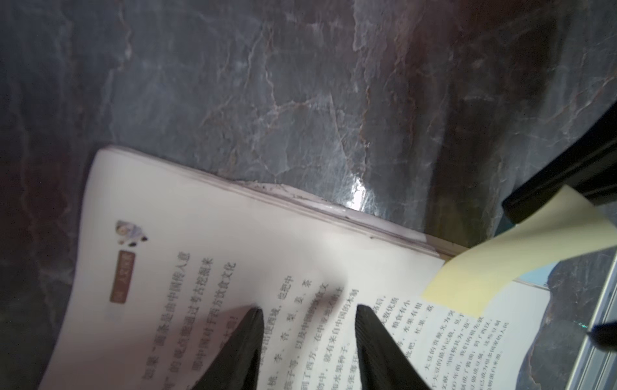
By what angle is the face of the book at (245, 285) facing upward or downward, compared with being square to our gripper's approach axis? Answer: Upward by 18°
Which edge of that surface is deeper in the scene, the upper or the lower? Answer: The lower edge
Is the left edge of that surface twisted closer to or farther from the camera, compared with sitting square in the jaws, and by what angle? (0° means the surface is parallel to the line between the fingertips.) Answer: Closer to the camera by 15°
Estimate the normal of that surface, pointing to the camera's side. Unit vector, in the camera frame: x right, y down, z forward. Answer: [0.25, 0.15, -0.96]
